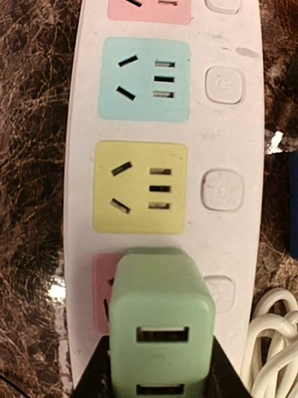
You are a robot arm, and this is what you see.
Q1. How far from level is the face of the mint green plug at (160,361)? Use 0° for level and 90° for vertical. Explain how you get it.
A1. Normal (right, down, forward): (0.01, 0.06, -1.00)
Up: (0.06, 0.07, -1.00)
Result: 3°.

